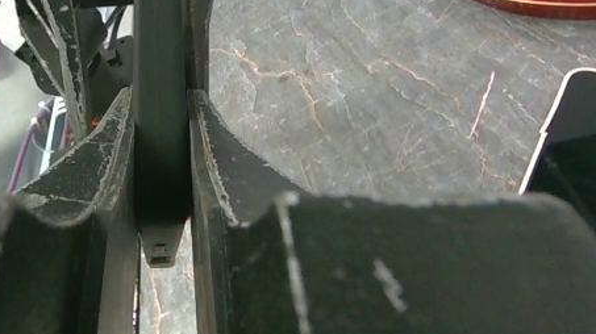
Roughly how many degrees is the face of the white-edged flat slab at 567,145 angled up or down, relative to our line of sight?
31° up

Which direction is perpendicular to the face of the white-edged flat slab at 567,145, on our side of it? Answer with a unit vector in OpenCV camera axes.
(-0.28, -0.48, -0.83)

